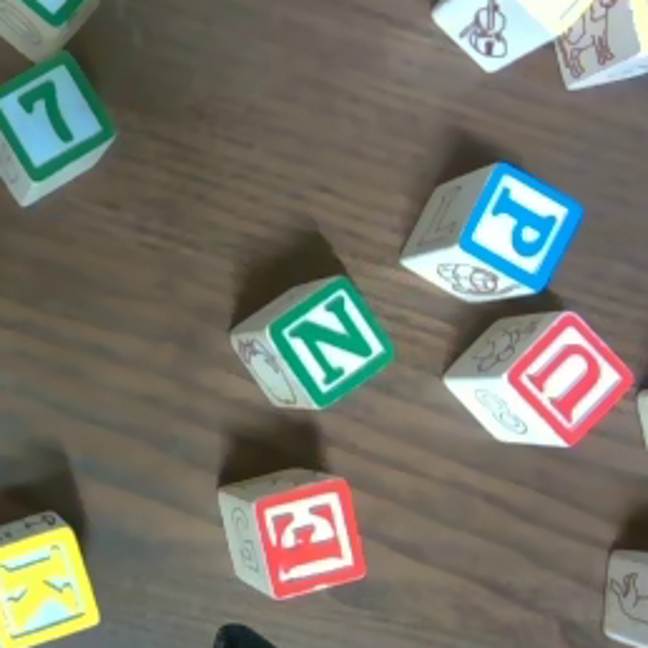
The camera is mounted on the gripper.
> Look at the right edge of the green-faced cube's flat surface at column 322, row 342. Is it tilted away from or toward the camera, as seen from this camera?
away from the camera
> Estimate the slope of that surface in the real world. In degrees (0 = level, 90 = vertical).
1°
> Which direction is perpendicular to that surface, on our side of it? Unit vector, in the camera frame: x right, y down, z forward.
[0.43, -0.08, -0.90]
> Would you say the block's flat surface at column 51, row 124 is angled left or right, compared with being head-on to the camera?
right
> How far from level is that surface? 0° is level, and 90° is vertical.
1°
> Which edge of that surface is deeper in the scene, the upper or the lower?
the upper edge
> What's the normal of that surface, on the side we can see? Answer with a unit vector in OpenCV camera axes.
[0.43, -0.08, -0.90]
